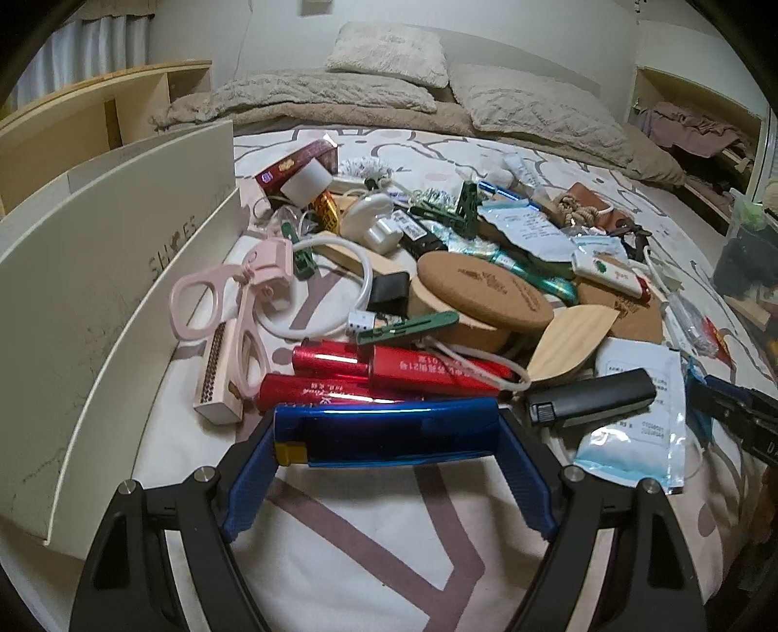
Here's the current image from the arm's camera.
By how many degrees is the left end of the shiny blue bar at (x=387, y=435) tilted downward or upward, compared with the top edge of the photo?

Downward by 2 degrees

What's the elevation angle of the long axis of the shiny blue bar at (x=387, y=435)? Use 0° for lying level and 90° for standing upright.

0 degrees

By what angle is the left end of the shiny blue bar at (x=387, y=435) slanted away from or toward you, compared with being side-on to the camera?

Toward me by 5 degrees

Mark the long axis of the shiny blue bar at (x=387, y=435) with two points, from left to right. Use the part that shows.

(x=274, y=434) and (x=500, y=426)

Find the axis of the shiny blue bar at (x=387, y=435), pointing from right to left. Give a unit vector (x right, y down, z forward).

x=-1.00, y=0.00, z=-0.08

